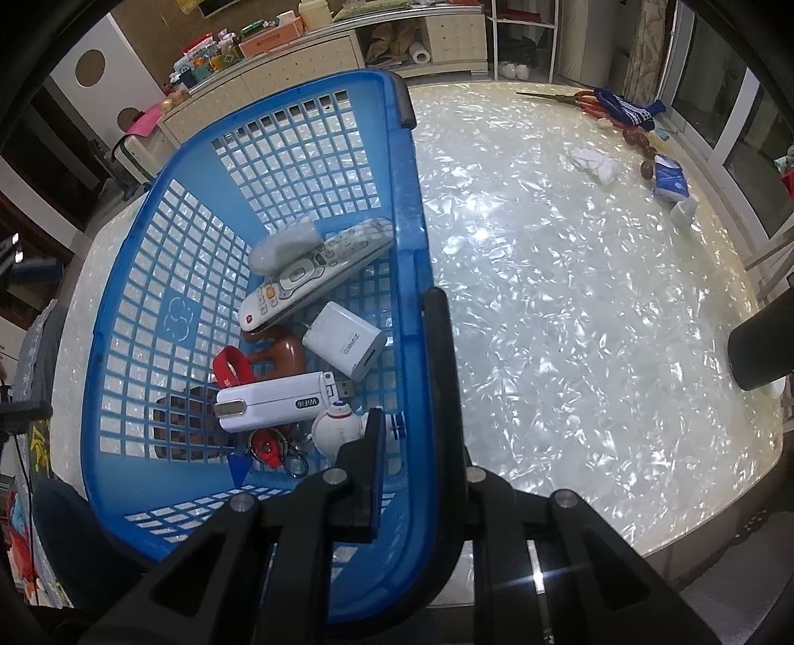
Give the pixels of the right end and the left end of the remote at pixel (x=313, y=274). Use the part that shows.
(x=393, y=226) and (x=238, y=326)
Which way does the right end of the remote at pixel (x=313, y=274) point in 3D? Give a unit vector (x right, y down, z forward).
[0.83, -0.54, 0.15]
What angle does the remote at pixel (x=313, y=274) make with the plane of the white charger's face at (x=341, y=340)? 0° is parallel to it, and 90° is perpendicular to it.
6°
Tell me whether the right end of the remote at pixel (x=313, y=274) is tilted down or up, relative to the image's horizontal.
up
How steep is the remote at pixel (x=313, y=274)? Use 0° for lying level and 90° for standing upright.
5°
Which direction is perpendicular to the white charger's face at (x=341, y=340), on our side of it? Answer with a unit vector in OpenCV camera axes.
[-0.16, -0.32, -0.93]
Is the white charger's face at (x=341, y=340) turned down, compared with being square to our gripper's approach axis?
no
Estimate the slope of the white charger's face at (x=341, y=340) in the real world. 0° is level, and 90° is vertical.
3°
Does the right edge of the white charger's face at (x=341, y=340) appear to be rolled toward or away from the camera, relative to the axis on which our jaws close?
toward the camera
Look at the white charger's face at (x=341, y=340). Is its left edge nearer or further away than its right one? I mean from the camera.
further away
